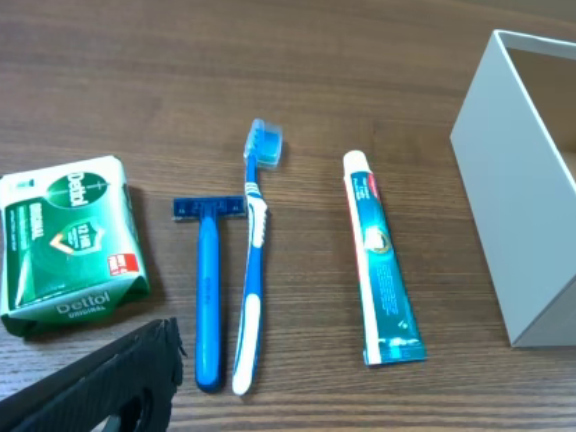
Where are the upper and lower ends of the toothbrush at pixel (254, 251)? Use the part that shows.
(260, 119) and (248, 394)
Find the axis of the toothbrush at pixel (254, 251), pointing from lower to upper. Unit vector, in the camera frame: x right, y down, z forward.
[-0.02, -0.77, 0.63]
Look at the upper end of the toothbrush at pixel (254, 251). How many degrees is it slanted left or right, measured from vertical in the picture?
Right by 3°
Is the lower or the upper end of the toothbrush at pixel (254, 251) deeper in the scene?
Upper
